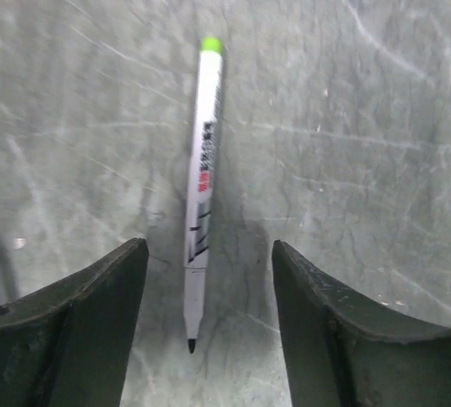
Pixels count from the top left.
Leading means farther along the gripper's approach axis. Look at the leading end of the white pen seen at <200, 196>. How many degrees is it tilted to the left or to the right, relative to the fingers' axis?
To the right by 4°
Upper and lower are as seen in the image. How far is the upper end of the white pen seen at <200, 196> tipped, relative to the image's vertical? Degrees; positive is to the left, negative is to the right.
-4
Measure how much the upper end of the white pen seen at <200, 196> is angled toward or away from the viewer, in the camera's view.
Away from the viewer by 5°
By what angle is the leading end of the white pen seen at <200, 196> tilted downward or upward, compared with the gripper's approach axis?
Upward by 36°
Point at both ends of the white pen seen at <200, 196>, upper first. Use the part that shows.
<212, 37> and <189, 353>
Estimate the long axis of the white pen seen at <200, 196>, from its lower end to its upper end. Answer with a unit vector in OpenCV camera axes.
(0.07, -1.00, 0.05)
